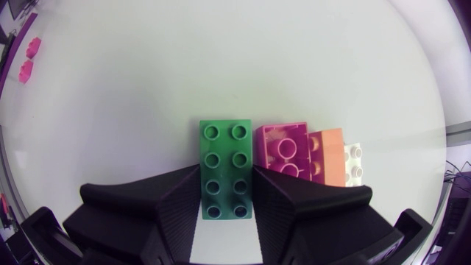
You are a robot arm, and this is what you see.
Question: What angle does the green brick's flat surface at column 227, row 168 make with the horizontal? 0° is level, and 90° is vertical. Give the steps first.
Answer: Normal (right, down, forward): x=0.04, y=-0.02, z=-1.00
Up: x=0.09, y=-0.09, z=-0.99
Result: 5°

